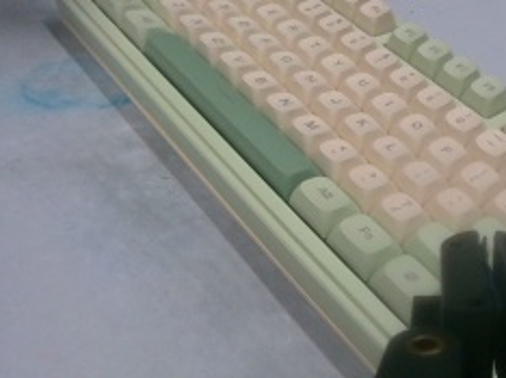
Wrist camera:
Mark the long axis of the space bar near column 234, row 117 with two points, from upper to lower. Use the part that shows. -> column 152, row 33 and column 302, row 187
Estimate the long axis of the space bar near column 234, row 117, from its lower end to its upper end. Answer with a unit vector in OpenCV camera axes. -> (-0.48, -0.56, 0.68)
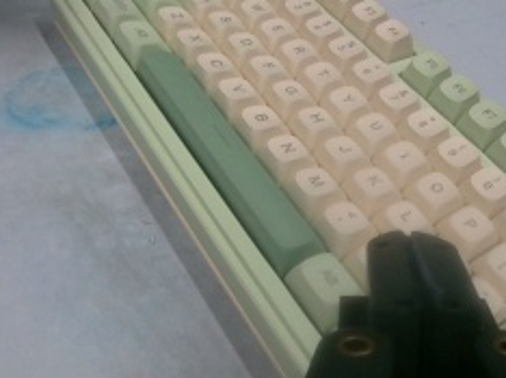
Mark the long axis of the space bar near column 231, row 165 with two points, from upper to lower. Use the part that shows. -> column 145, row 52 and column 305, row 263
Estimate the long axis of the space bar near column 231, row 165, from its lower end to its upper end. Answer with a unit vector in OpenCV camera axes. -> (-0.48, -0.64, 0.60)
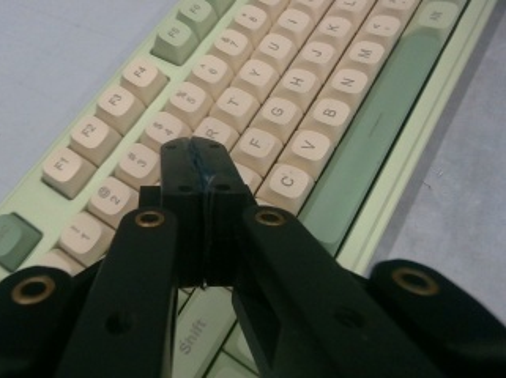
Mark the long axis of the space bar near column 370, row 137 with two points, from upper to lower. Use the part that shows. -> column 442, row 0 and column 314, row 245
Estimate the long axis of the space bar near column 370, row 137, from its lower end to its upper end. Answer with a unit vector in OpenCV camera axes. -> (0.47, -0.79, 0.40)
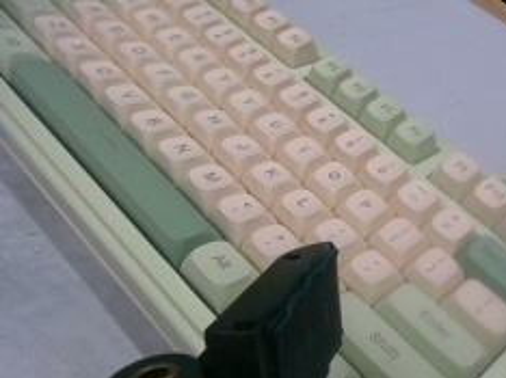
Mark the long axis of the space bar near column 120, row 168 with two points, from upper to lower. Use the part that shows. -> column 17, row 61 and column 199, row 252
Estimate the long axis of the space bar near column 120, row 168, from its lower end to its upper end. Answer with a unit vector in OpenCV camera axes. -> (-0.55, -0.56, 0.62)
